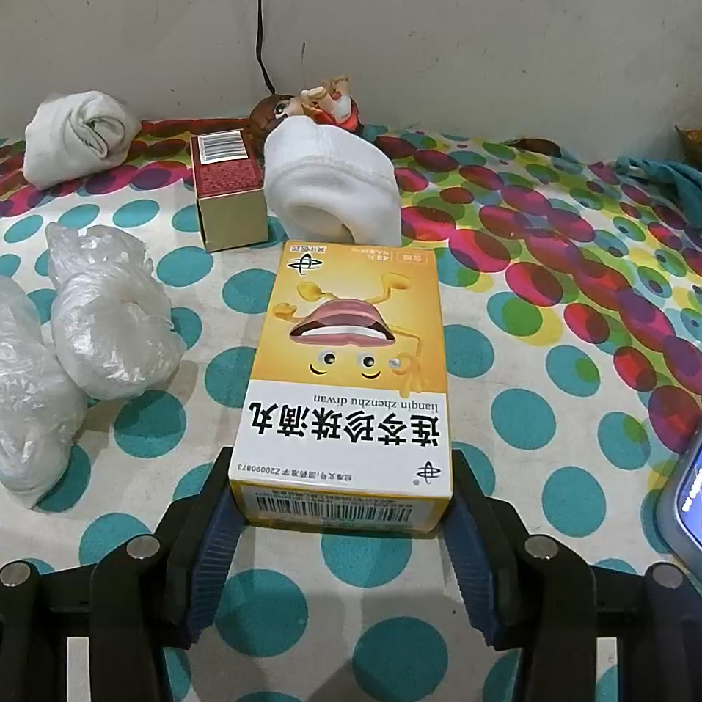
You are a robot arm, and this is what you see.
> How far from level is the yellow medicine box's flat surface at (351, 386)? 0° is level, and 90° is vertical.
3°
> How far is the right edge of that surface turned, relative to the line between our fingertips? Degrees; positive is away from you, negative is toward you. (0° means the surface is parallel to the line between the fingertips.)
0
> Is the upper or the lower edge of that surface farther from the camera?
upper
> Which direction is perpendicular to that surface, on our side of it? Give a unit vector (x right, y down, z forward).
(0.02, -0.61, -0.79)
